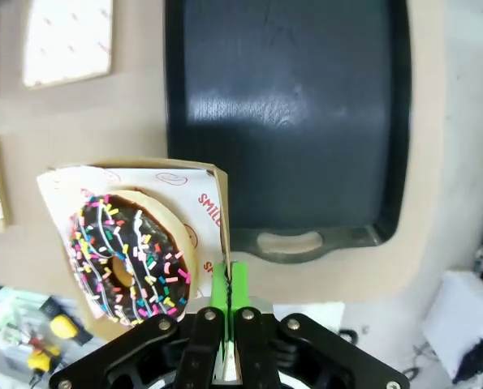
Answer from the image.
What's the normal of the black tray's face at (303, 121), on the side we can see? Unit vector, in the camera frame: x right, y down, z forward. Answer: [0.04, 0.30, -0.95]
